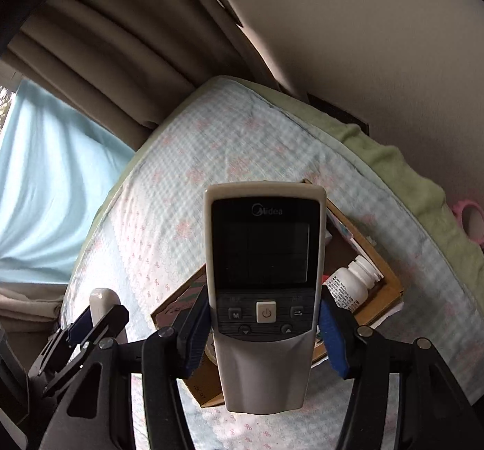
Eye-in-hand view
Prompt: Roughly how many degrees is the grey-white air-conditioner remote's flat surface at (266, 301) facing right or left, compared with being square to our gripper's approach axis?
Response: Right by 1°

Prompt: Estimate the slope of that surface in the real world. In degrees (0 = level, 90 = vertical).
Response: 29°

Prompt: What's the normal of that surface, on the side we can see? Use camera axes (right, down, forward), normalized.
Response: x=-0.08, y=0.02, z=-1.00

